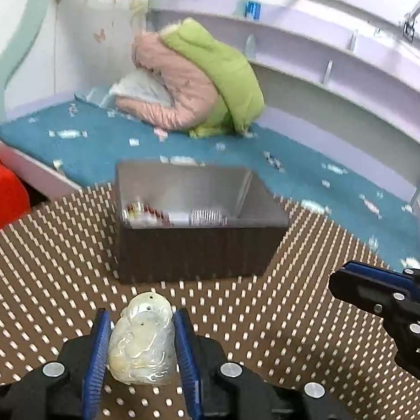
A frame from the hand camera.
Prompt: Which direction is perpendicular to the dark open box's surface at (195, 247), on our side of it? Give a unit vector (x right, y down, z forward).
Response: (0.29, 0.61, -0.74)

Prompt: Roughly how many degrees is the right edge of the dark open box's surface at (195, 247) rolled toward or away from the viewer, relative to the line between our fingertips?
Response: away by 6 degrees

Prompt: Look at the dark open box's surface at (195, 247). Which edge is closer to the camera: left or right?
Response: left

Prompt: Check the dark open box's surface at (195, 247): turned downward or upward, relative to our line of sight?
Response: down

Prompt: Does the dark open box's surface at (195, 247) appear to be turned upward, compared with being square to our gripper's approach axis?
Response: no

